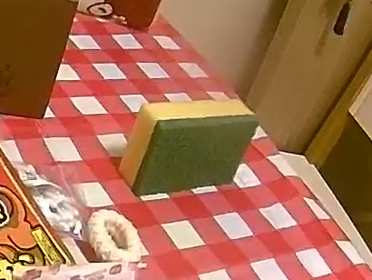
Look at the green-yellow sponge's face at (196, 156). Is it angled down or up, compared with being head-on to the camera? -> down
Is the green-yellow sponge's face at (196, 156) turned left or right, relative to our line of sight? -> right
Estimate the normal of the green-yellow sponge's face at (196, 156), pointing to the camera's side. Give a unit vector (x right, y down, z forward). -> [0.56, 0.58, -0.59]
